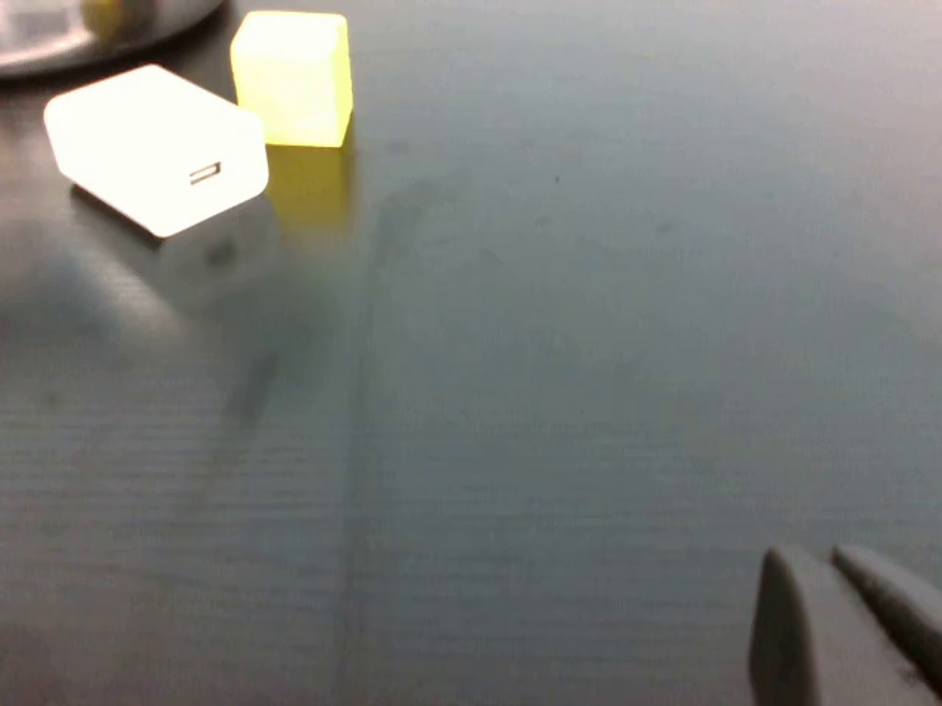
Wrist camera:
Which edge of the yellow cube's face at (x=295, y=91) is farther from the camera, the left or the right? left
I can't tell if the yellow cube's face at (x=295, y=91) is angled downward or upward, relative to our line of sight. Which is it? down
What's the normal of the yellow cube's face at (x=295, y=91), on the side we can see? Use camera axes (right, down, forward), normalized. x=-0.12, y=0.67, z=-0.73
